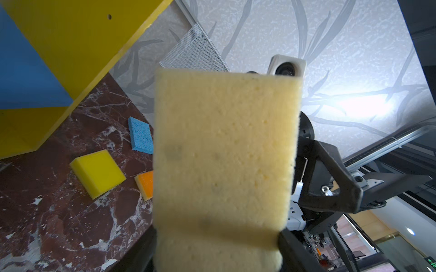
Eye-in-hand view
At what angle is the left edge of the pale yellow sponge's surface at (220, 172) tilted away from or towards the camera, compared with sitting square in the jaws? 4° away
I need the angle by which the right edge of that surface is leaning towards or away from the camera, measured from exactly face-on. 2° towards
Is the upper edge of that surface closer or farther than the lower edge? closer
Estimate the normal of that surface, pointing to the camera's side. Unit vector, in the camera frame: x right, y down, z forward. (-0.04, 0.07, -1.00)
